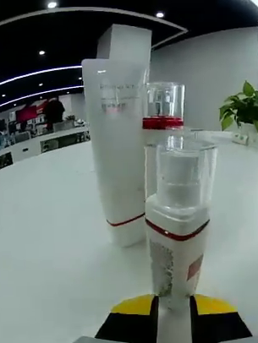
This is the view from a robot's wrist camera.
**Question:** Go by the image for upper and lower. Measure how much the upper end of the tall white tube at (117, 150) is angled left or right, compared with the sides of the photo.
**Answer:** 3° left

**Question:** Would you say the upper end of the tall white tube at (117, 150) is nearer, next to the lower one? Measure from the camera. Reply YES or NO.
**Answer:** YES

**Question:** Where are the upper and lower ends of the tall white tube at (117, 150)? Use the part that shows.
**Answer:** (116, 56) and (128, 245)

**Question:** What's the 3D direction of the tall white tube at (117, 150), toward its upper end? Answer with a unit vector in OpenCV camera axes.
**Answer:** (-0.08, -0.96, -0.27)

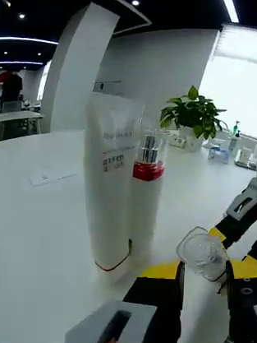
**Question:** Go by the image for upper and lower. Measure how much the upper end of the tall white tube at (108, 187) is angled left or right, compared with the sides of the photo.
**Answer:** 2° right

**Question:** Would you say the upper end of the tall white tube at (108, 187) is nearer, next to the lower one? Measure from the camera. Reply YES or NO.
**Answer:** YES

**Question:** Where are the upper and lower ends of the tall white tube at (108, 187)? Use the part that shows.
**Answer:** (120, 95) and (113, 280)

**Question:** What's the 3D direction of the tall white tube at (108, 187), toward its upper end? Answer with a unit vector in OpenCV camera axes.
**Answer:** (0.10, -0.94, -0.32)

